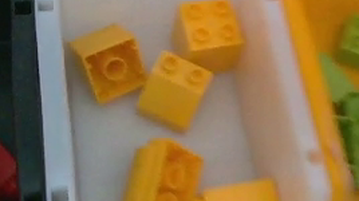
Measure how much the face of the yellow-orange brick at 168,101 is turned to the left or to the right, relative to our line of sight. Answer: To the left by 19°.
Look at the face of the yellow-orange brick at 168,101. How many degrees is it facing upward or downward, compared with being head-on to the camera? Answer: Downward by 29°.
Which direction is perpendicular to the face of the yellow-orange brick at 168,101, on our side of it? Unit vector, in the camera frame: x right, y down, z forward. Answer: [-0.27, 0.46, -0.85]
